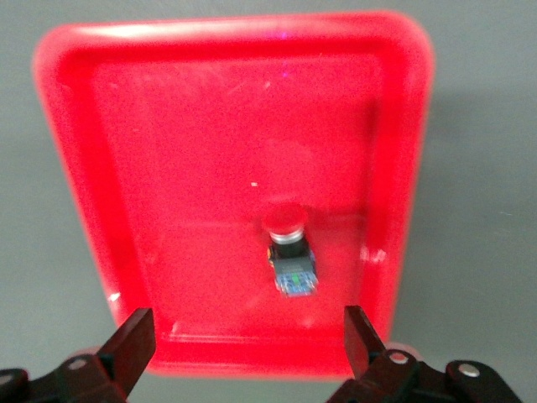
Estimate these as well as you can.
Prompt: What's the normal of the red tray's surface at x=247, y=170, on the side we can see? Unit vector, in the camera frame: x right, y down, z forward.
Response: (-0.06, 0.43, -0.90)

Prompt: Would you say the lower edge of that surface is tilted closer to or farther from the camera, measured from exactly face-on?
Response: Farther.

